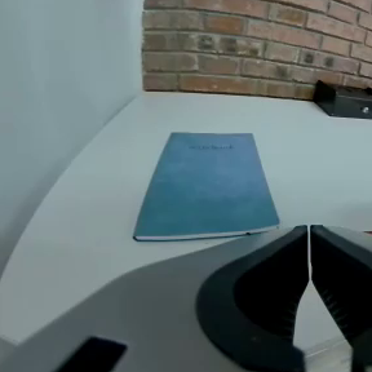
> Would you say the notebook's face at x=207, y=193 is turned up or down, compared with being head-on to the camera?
up
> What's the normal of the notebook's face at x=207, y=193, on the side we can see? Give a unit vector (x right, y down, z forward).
[-0.13, -0.74, -0.67]
